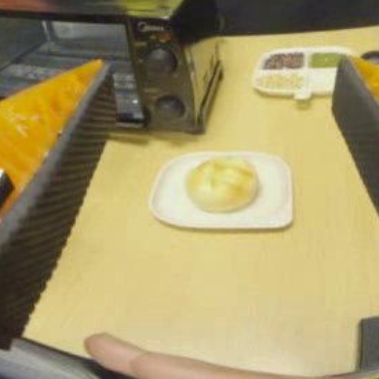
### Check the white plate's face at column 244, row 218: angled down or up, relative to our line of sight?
up

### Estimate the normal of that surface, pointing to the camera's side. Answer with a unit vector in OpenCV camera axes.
x=-0.11, y=-0.71, z=-0.69

